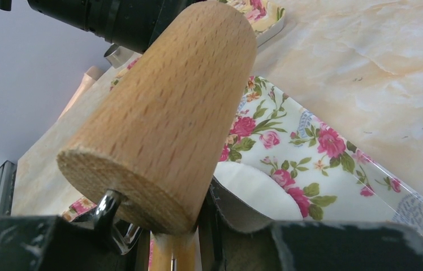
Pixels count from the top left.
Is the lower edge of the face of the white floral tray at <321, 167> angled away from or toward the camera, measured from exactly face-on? toward the camera
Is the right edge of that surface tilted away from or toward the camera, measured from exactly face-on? toward the camera
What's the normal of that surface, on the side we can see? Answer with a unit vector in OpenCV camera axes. x=-0.46, y=-0.60, z=-0.66
